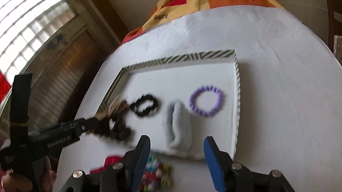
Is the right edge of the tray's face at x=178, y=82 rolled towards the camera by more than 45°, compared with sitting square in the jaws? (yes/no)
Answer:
no
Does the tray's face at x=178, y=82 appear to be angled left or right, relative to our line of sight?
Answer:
left
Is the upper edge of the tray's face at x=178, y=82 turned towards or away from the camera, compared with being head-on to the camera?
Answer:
away
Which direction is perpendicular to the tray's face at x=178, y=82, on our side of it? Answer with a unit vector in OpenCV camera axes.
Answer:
x=-0.39, y=-0.59, z=-0.71
